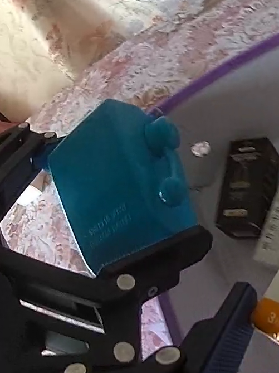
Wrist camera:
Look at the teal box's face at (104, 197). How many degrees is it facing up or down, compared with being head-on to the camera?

Down by 3 deg

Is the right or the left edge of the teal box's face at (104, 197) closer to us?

Right

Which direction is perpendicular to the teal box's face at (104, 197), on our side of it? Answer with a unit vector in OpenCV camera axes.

[-0.56, 0.02, -0.83]

